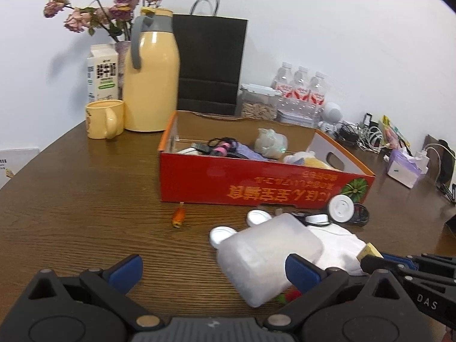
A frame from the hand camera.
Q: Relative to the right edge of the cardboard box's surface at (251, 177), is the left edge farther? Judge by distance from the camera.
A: no
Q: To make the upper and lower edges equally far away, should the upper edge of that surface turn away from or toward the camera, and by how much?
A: turn it 34° away from the camera
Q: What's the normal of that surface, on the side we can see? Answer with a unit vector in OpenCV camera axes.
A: x=0.12, y=0.52, z=-0.85
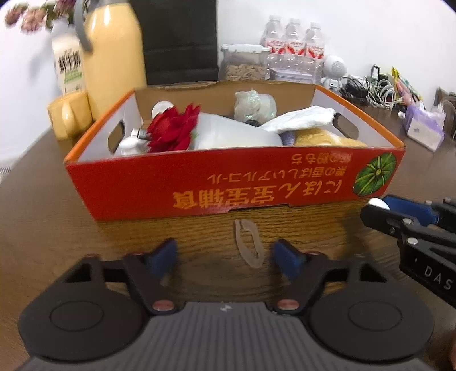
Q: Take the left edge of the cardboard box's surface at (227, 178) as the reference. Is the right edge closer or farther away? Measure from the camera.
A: farther away
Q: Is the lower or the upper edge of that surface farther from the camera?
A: lower
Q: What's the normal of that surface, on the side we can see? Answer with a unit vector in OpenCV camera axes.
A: x=0.13, y=0.68, z=-0.72
